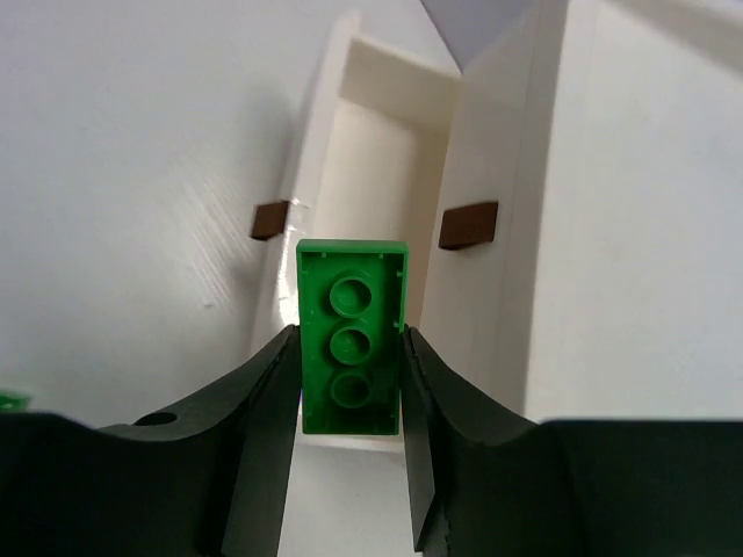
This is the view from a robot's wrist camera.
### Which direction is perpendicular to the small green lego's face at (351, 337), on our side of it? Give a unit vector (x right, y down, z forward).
(0.06, 0.30, -0.95)

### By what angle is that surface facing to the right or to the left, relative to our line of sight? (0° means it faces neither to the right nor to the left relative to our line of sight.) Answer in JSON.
{"direction": "right", "degrees": 1}

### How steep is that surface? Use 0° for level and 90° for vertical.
29 degrees.

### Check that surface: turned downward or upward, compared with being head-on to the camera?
Down.

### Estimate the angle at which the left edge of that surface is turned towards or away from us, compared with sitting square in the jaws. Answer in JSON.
{"direction": "towards", "degrees": 4}

